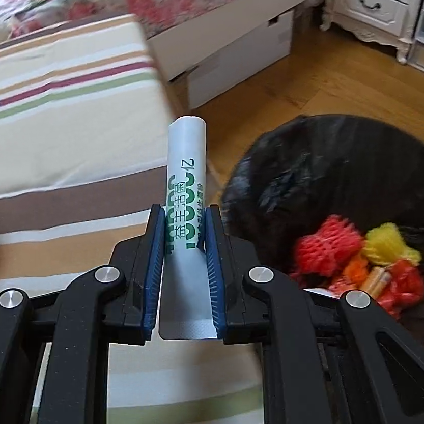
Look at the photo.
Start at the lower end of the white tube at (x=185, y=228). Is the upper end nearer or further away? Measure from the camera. further away
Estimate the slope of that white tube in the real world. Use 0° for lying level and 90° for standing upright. 7°
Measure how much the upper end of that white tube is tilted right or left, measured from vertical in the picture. right by 1°
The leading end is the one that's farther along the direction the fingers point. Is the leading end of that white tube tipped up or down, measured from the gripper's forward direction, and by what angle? up by 38°
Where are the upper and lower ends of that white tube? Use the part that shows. (x=187, y=116) and (x=183, y=339)
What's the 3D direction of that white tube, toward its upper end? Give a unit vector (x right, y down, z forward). [-0.03, -0.91, 0.41]
